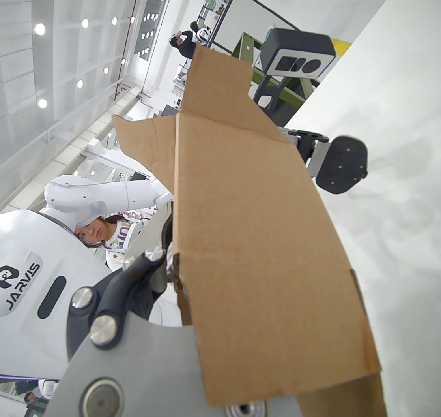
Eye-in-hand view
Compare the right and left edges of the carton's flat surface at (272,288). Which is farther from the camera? right
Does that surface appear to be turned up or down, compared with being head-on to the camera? up
